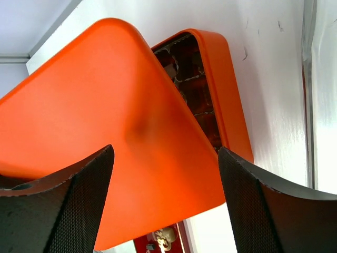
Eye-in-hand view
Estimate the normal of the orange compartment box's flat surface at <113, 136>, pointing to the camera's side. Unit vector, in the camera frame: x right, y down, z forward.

(-0.12, 0.43, -0.90)

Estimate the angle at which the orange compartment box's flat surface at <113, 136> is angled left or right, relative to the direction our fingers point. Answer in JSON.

{"direction": "left", "degrees": 7}

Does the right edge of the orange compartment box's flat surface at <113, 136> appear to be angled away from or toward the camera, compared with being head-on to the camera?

Toward

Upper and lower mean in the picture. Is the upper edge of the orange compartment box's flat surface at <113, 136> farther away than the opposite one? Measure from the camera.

No

